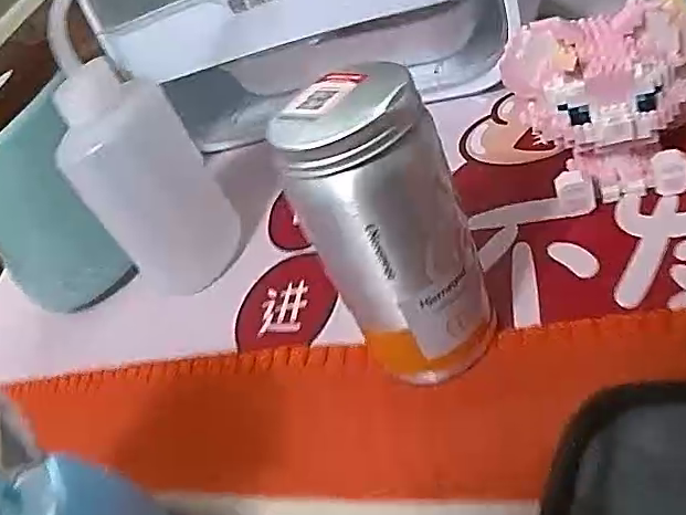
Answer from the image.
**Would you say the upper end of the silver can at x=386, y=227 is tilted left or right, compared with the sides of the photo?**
Left

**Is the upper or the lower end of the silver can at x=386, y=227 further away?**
Lower

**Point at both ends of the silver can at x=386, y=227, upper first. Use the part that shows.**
x=327, y=75 and x=450, y=378

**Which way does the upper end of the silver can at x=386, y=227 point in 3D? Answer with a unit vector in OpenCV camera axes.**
[-0.38, -0.76, -0.52]

